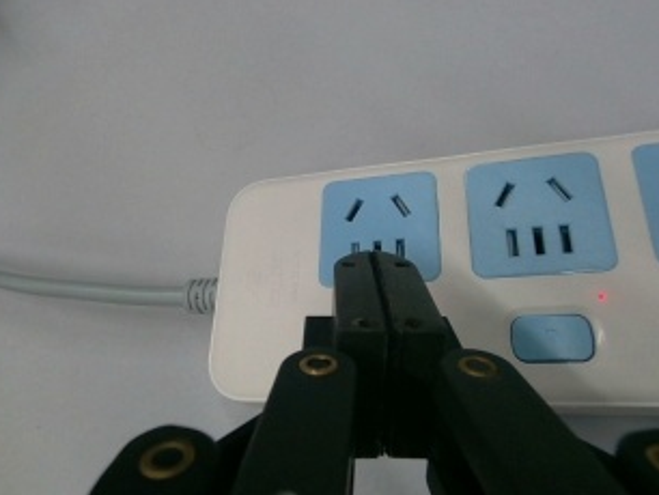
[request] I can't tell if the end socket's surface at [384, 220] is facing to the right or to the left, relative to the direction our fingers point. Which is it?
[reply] To the left.
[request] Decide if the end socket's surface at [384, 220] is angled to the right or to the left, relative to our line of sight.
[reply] To the left.
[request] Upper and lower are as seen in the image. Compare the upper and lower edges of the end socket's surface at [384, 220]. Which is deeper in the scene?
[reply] The upper edge.
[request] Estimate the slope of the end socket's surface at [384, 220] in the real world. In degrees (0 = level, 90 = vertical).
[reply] 0°.
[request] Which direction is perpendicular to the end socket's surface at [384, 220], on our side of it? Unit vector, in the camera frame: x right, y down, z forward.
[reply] (-0.29, -0.37, -0.88)
